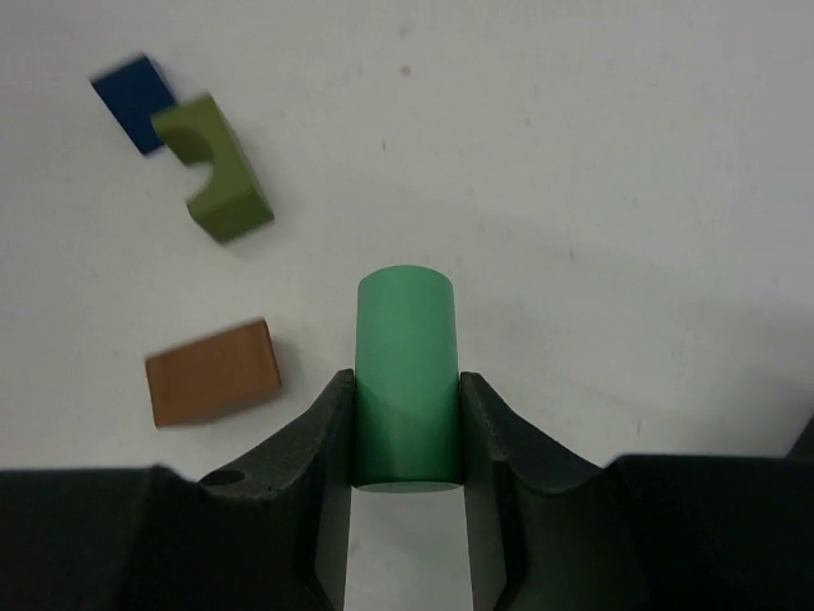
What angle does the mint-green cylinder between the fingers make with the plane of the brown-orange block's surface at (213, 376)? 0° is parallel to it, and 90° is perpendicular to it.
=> 9°
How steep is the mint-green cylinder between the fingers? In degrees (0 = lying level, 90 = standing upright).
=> 6°
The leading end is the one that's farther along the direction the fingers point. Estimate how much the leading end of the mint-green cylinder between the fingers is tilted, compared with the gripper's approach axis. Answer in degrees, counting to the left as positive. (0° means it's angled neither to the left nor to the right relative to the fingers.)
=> 2
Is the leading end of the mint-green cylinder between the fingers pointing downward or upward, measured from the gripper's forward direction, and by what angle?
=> Up by 17°
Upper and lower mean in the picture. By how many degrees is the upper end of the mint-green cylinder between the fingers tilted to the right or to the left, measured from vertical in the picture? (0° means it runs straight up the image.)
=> Left by 2°
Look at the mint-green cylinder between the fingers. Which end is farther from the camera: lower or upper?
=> Upper
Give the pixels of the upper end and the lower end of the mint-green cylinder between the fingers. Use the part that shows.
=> (402, 265) and (409, 492)
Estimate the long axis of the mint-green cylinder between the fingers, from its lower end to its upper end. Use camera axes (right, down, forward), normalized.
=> (-0.03, -0.91, 0.41)
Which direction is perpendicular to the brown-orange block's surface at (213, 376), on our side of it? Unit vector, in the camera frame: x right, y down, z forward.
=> (-0.09, -0.26, -0.96)
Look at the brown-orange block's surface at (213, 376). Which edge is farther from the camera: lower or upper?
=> Upper
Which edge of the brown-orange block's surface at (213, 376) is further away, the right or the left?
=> Left
